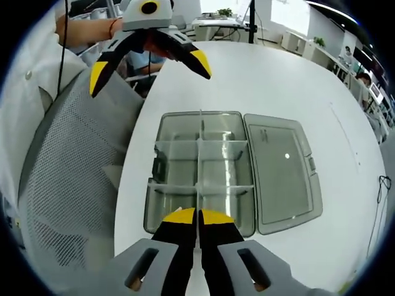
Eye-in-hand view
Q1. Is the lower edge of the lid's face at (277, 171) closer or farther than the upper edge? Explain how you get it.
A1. Normal (right, down, forward): (-0.03, -0.48, -0.88)
Result: closer

